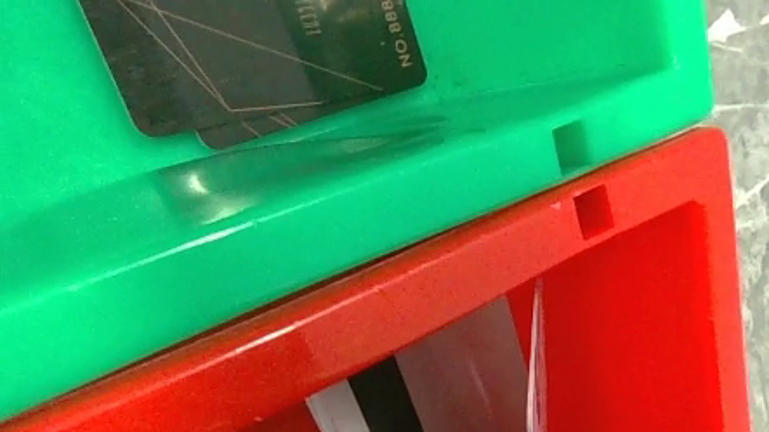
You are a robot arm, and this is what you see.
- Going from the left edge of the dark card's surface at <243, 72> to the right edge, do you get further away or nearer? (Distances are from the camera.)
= further away
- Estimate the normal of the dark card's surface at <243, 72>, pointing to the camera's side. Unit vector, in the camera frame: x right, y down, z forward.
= [0.41, -0.02, -0.91]
